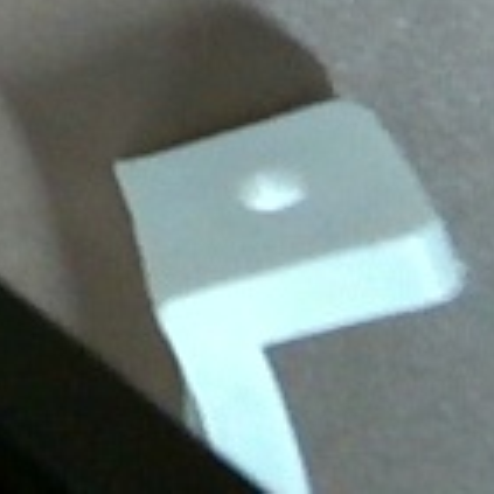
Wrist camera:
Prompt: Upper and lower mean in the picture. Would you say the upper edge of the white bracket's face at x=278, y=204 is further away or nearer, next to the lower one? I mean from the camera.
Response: Further away

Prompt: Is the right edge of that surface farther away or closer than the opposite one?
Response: Closer

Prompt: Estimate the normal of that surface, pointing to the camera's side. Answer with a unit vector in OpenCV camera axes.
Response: x=-0.27, y=-0.77, z=-0.57

